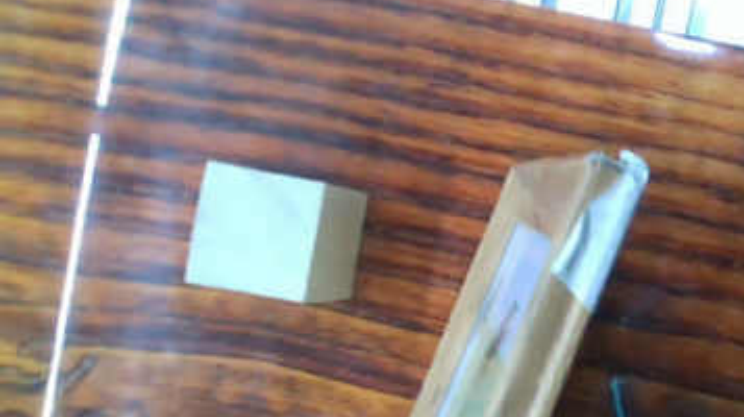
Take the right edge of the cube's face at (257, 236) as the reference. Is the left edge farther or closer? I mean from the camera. Farther.
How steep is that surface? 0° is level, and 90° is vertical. 0 degrees.
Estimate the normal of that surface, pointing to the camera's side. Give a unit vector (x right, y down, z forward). x=-0.29, y=-0.07, z=-0.95
